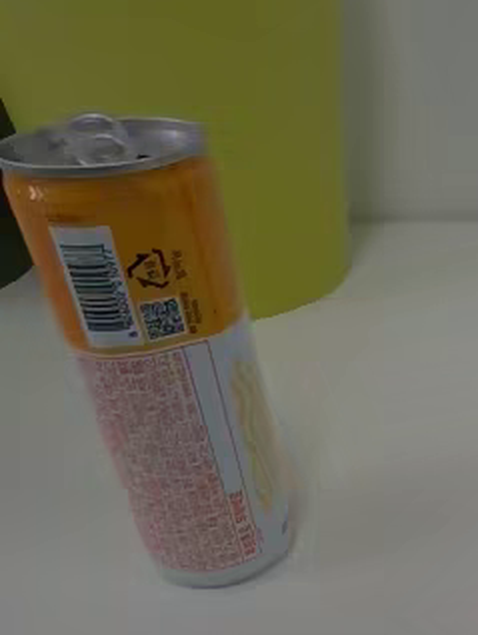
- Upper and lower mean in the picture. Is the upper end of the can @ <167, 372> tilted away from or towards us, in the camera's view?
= Towards
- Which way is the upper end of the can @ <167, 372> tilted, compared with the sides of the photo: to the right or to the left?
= Left
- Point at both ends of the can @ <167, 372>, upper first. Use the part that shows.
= <84, 116> and <235, 582>
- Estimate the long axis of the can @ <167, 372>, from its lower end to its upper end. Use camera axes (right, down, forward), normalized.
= x=-0.18, y=-0.90, z=-0.40
